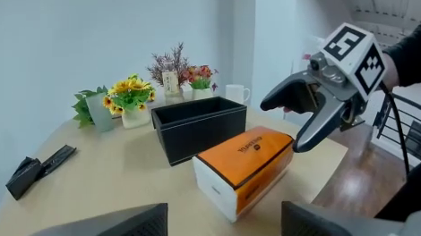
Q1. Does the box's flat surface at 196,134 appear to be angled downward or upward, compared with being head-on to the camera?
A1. Down

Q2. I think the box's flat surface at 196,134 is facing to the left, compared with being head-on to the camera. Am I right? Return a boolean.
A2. False

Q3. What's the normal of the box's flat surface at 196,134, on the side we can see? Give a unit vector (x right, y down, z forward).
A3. (0.49, 0.30, -0.82)

